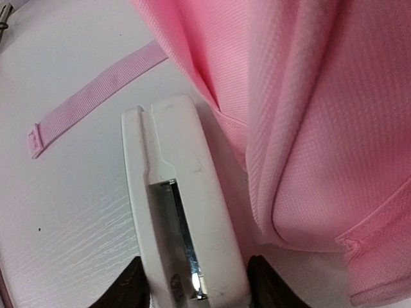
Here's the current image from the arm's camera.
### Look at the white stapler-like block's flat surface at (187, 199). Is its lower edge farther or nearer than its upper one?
Nearer

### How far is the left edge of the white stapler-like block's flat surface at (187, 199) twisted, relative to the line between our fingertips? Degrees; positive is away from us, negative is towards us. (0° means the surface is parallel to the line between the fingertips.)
6

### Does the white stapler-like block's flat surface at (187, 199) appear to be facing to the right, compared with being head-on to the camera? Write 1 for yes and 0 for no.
0

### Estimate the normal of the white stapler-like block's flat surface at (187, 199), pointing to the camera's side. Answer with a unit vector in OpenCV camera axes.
(-0.09, -0.37, -0.92)

